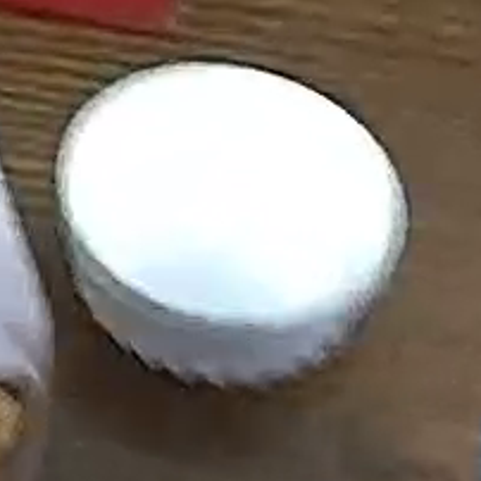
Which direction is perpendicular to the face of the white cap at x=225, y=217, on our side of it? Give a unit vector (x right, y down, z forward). x=0.14, y=-0.58, z=-0.80
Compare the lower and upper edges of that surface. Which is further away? Upper.
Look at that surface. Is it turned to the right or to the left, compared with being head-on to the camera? Right.
